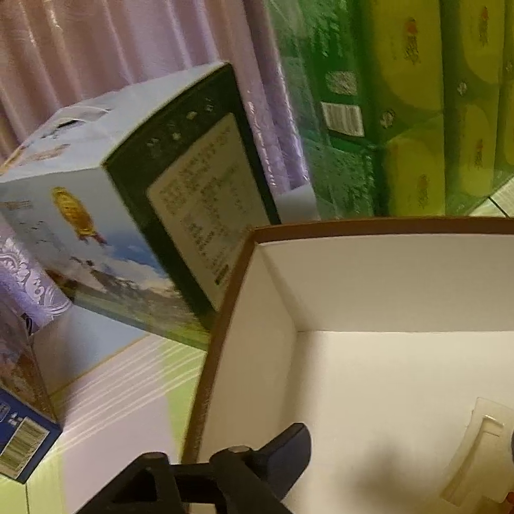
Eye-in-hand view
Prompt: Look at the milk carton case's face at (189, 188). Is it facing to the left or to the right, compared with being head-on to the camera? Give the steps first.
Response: Normal (right, down, forward): x=0.81, y=0.16, z=-0.57
Result: to the right

